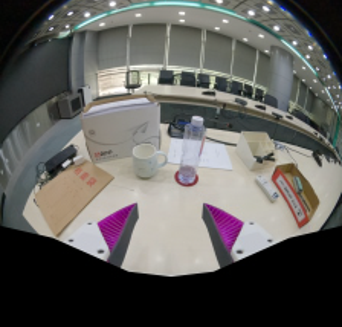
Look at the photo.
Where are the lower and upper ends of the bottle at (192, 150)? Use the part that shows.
(185, 184) and (198, 116)
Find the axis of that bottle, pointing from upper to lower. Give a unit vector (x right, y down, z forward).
[-0.08, 0.79, 0.61]
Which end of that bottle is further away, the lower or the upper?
the lower end
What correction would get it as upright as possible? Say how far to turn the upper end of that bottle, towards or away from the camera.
turn it 4° towards the camera
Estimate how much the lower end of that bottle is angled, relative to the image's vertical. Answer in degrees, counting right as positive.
-11
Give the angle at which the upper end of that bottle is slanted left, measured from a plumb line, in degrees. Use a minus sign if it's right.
0
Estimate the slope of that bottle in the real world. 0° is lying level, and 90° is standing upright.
86°
